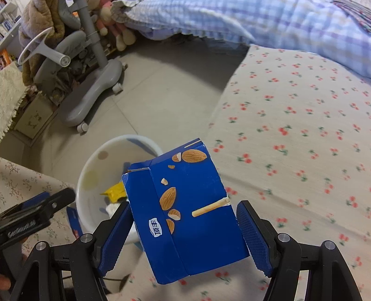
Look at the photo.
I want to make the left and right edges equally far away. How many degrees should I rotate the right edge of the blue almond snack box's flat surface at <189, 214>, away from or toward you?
turn it 2° away from me
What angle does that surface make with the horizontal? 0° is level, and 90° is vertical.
20°
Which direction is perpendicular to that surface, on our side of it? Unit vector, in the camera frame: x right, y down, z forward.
[-0.06, -0.36, -0.93]
